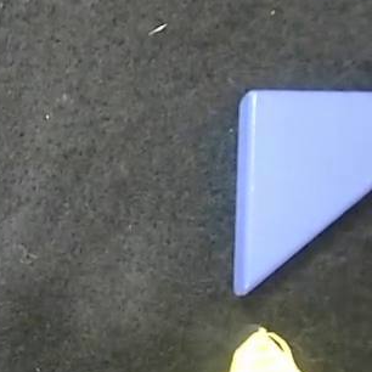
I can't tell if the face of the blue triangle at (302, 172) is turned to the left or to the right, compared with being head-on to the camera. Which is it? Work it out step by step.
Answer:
Normal (right, down, forward): x=0.22, y=-0.22, z=-0.95
Result: to the right
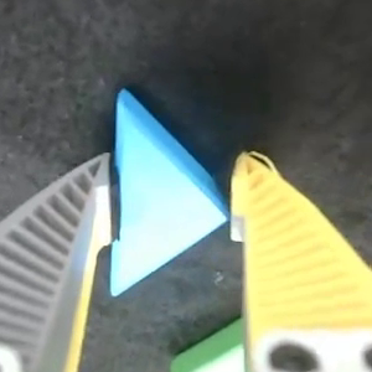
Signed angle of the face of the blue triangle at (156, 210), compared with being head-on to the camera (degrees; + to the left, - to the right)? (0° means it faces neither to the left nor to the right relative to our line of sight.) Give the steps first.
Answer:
Normal (right, down, forward): x=0.00, y=0.57, z=-0.82
Result: 3
